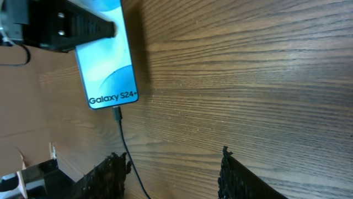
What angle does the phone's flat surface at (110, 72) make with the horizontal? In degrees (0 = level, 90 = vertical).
40°
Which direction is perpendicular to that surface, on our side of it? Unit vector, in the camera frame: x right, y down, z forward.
(0.01, 0.14, -0.99)
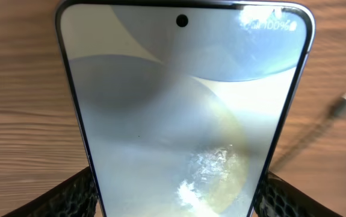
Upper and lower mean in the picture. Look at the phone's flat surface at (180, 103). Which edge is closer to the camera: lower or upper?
the upper edge
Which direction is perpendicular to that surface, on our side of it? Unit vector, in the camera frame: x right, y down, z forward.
(-0.06, 0.47, -0.88)
